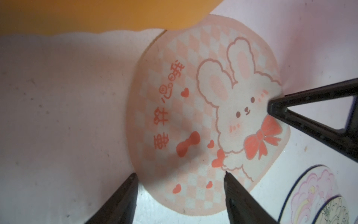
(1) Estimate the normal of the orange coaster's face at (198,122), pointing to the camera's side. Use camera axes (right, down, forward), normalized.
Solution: (0.35, 0.10, -0.93)
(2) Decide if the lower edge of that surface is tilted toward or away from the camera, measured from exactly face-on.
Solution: away from the camera
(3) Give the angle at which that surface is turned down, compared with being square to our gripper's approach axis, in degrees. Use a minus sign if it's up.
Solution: -22
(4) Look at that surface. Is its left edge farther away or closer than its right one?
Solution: closer
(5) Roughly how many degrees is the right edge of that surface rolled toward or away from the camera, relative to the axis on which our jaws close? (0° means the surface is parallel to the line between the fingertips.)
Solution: 20 degrees away from the camera
